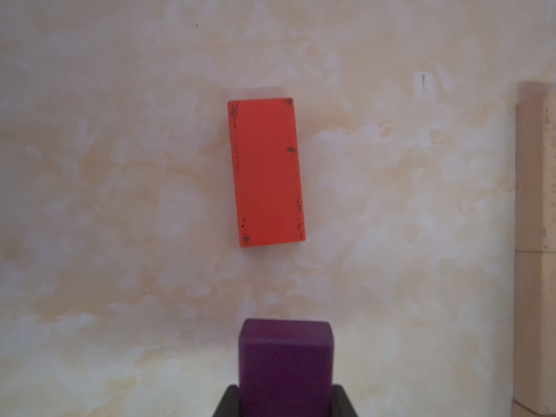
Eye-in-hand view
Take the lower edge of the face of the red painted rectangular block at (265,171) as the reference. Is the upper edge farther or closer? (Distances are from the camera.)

Farther

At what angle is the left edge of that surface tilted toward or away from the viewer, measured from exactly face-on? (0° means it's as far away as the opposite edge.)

Toward the viewer by 2°

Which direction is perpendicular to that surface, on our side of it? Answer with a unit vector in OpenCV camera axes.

x=0.07, y=-0.12, z=-0.99

